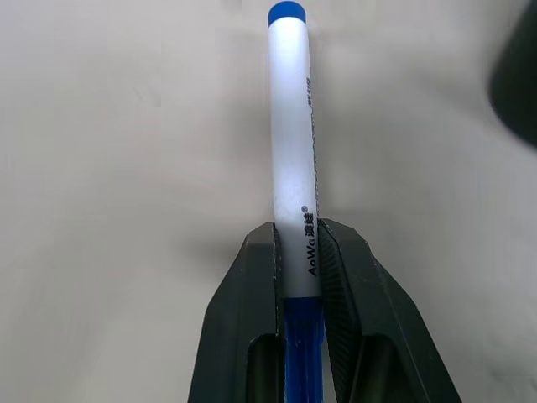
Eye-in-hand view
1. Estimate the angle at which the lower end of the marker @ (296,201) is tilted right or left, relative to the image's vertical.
3° right
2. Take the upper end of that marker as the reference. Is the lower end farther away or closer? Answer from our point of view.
Closer
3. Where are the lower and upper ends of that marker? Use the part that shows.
(308,402) and (284,1)
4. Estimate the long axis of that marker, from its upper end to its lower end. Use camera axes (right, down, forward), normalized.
[0.04, 0.97, -0.26]
